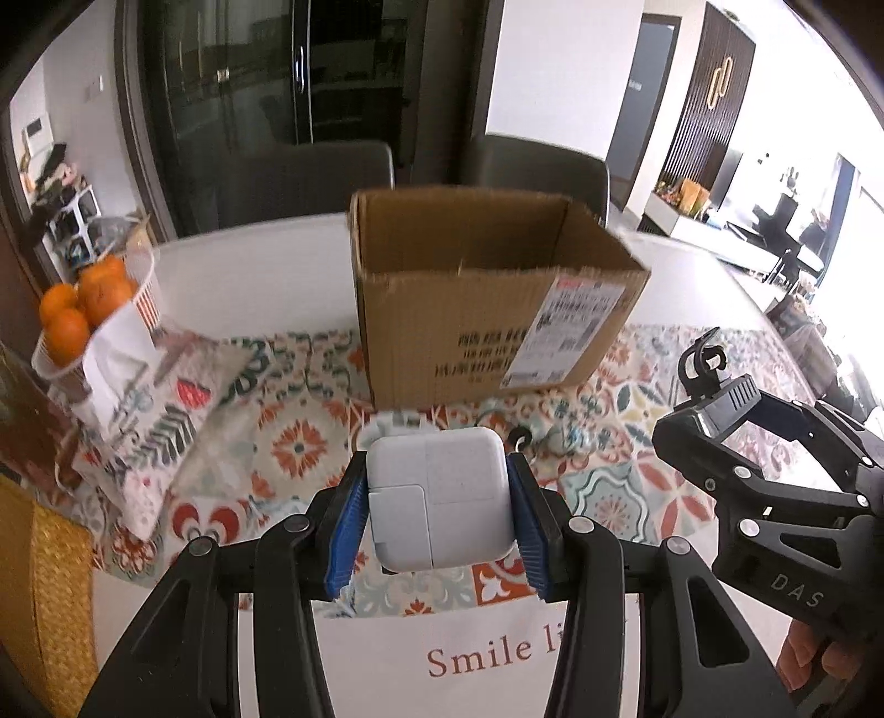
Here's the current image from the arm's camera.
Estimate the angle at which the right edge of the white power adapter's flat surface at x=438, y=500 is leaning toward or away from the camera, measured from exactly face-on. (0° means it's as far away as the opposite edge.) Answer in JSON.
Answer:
{"direction": "away", "degrees": 2}
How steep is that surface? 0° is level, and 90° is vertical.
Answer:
20 degrees
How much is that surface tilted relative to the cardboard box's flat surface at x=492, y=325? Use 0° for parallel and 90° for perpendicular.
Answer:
71 degrees
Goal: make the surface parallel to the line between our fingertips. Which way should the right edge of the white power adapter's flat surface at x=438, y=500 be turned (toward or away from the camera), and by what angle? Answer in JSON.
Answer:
{"turn": "toward", "degrees": 1}
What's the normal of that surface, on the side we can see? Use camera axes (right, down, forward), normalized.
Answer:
[0.05, -0.34, -0.94]
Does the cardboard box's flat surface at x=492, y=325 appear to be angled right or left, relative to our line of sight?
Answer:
right
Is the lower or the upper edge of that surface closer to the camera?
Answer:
upper
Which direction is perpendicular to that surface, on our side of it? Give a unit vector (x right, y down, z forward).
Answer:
[0.21, 0.76, -0.61]
